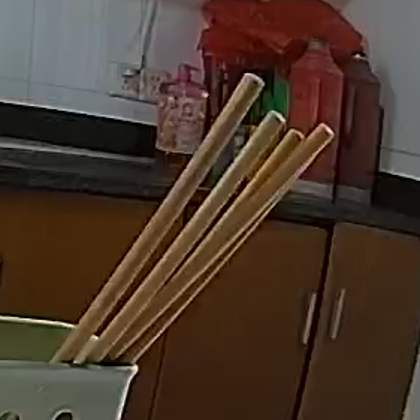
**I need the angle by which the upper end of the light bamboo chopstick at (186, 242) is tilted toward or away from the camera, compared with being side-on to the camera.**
10 deg toward

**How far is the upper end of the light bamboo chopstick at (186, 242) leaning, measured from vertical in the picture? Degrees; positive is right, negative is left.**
38

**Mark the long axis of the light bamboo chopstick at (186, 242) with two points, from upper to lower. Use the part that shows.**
(281, 115) and (86, 367)

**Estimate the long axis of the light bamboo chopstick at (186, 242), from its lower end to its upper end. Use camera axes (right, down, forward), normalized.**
x=0.63, y=-0.77, z=-0.12

